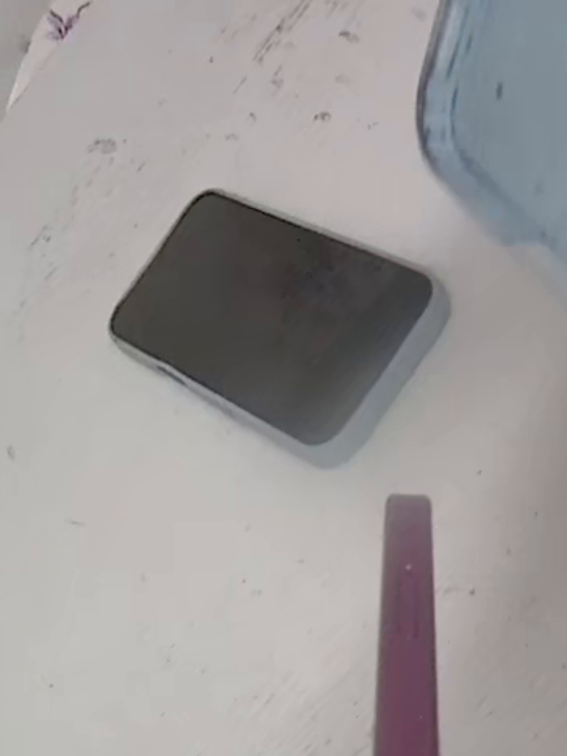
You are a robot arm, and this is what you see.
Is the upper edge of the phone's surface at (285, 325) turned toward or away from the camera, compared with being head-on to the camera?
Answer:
Away
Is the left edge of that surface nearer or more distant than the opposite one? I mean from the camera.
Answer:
More distant
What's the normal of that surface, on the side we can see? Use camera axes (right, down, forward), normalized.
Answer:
[-0.54, -0.55, -0.64]
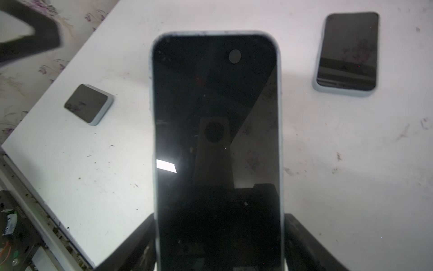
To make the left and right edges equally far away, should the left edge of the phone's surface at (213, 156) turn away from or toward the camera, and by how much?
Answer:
Turn it toward the camera by 1°
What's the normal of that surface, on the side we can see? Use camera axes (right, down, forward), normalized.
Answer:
[0.00, 0.01, -1.00]
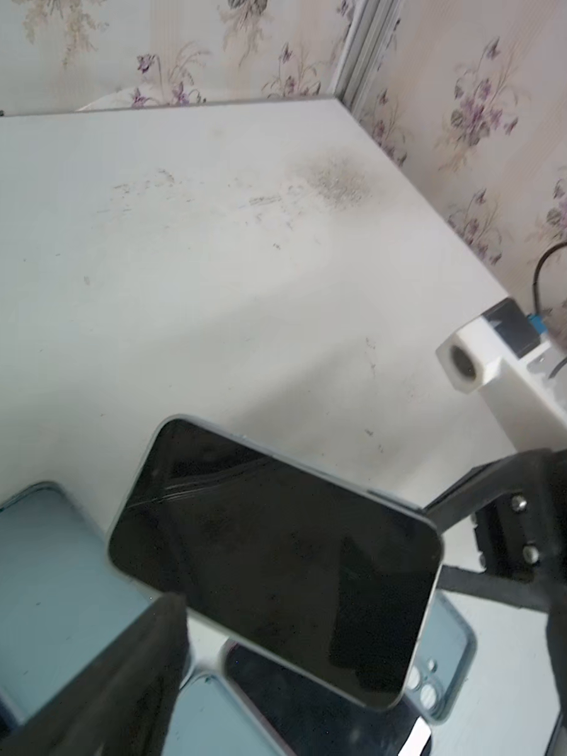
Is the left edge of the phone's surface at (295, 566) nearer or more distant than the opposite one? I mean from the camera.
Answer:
More distant
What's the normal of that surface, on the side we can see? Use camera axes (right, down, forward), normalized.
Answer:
[-0.26, -0.27, -0.93]
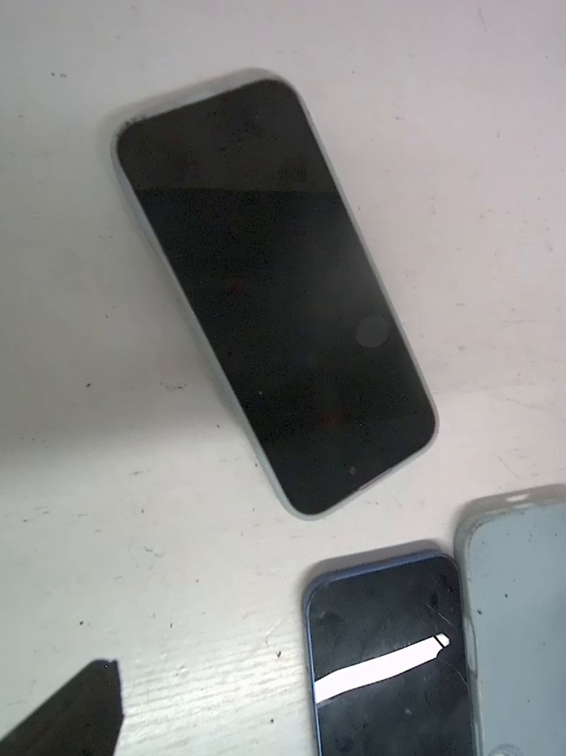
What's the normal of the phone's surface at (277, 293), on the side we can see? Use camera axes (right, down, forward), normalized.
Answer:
[0.18, -0.07, -0.98]
